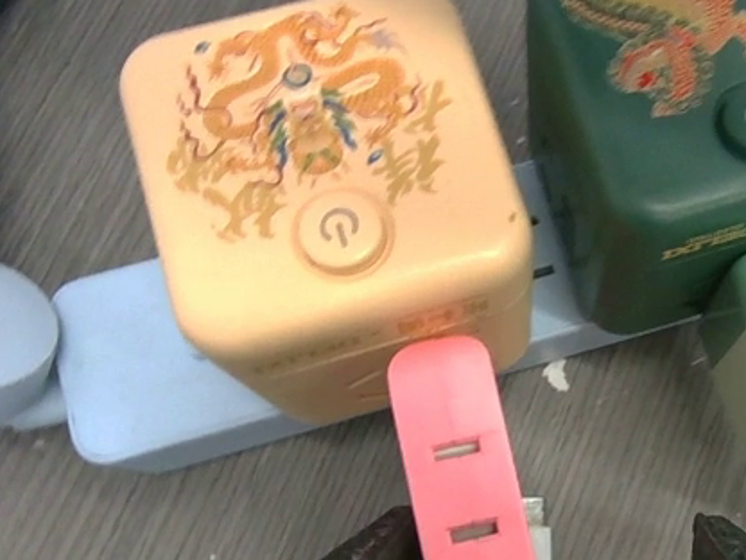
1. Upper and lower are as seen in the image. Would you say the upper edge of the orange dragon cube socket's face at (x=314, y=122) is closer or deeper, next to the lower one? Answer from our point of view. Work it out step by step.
Normal (right, down, forward): [-0.19, -0.38, -0.91]
Result: deeper
